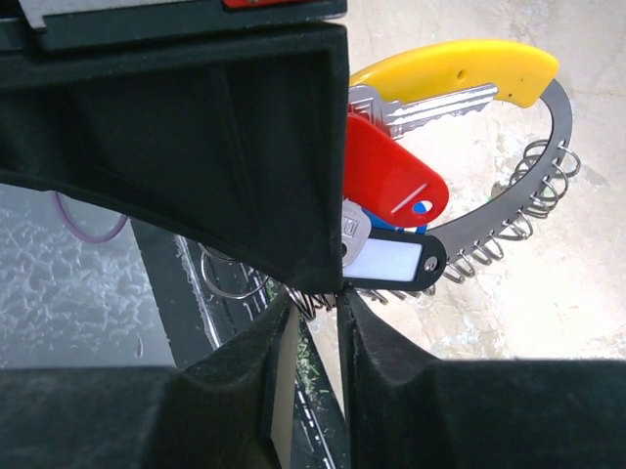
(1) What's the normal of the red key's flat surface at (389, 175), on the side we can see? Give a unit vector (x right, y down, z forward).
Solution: x=0.07, y=0.62, z=-0.78
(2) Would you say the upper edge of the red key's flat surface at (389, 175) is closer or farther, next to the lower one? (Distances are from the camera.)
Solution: Closer.
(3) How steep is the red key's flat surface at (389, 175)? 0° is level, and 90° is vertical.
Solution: 48°.
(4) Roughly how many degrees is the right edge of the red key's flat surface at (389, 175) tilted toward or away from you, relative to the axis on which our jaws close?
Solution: 5° away.
